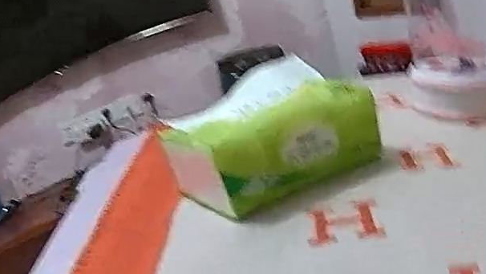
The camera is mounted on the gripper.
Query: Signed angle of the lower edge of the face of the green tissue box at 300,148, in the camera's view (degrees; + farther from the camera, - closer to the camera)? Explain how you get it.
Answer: Normal (right, down, forward): (0.42, -0.01, -0.91)
Result: 2
